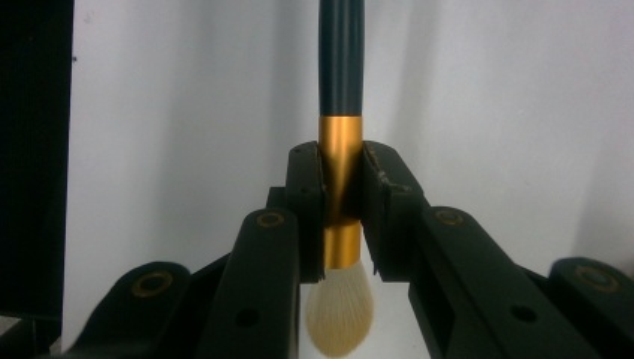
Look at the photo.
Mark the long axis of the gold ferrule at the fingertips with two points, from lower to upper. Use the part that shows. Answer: 342,268 and 338,116
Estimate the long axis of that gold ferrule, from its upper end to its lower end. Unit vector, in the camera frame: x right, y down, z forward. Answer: x=0.04, y=0.97, z=0.25
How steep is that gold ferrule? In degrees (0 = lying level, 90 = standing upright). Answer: 8°
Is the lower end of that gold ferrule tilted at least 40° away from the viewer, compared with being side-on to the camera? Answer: No
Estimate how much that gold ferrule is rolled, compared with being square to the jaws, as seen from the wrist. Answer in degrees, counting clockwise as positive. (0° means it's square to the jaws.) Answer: -3
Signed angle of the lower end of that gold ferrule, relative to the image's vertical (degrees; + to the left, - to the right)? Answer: -1
